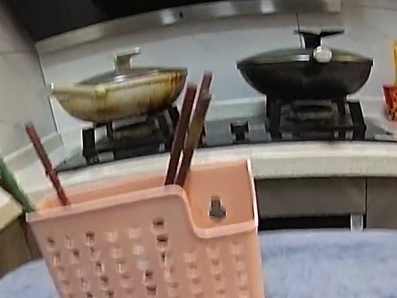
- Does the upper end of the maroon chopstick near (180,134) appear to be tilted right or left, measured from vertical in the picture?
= Right.
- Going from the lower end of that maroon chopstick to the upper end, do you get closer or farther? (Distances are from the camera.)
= Closer.
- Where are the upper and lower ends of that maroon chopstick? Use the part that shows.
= (192,84) and (168,185)
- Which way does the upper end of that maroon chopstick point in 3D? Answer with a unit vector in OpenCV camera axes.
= (0.24, -0.93, -0.28)
